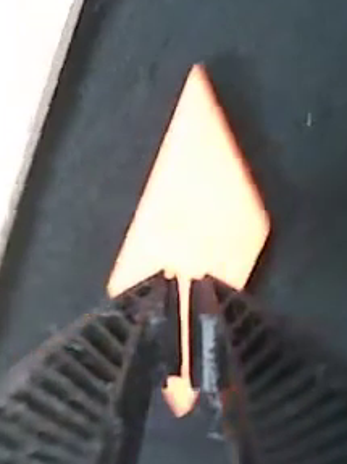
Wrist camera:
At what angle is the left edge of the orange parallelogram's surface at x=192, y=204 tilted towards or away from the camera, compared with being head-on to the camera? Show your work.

Normal (right, down, forward): [-0.10, 0.38, -0.92]
Result: 4° away

